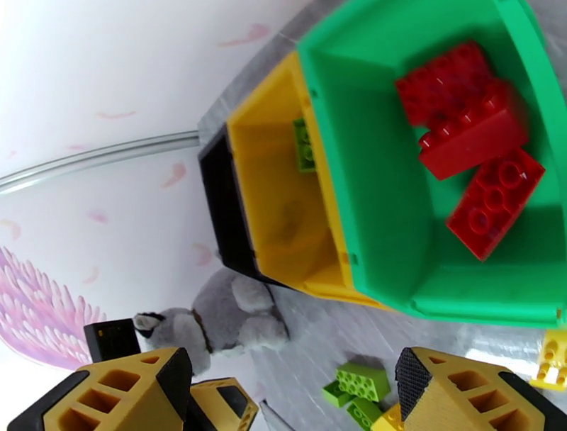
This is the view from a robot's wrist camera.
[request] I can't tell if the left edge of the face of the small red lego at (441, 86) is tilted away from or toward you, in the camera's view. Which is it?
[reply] Away from me.
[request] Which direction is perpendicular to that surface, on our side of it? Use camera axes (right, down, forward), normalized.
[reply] x=-0.81, y=0.26, z=-0.52
